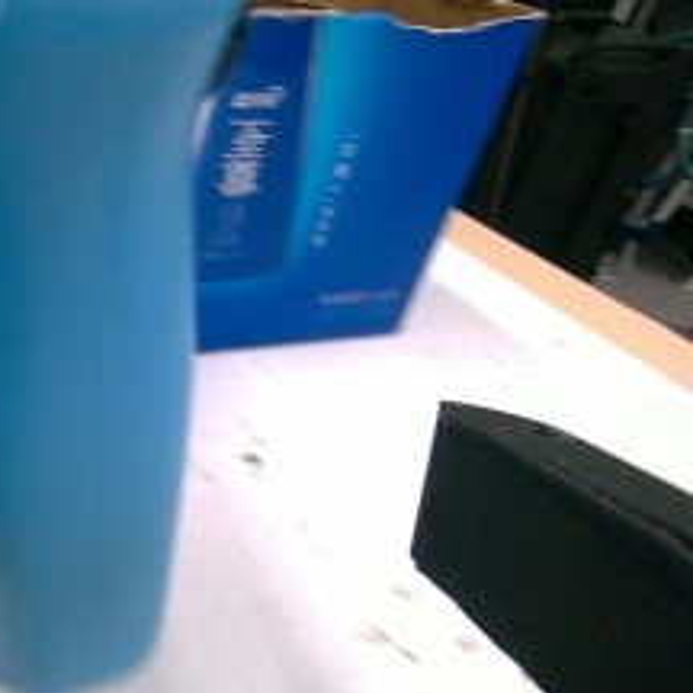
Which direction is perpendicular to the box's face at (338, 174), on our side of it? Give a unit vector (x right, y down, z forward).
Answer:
x=0.51, y=0.57, z=-0.65
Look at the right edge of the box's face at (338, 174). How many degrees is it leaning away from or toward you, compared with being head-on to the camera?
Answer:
34 deg away from me
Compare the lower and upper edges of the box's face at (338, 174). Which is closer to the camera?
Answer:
The upper edge
